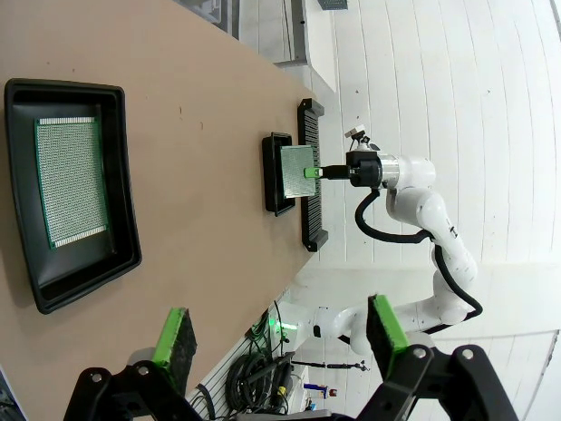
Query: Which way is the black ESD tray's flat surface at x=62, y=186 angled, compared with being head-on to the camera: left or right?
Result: Right
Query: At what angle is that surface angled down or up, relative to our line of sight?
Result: Up by 3 degrees
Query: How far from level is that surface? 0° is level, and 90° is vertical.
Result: 1 degree
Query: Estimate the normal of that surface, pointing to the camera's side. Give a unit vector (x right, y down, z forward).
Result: [0.95, 0.00, -0.33]
